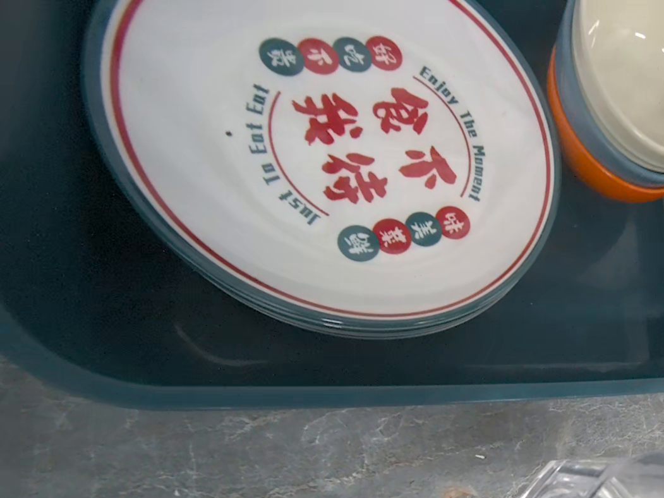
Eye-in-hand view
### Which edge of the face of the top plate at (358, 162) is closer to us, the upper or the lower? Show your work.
Normal (right, down, forward): x=-0.09, y=-0.41, z=-0.91
Result: The lower edge.

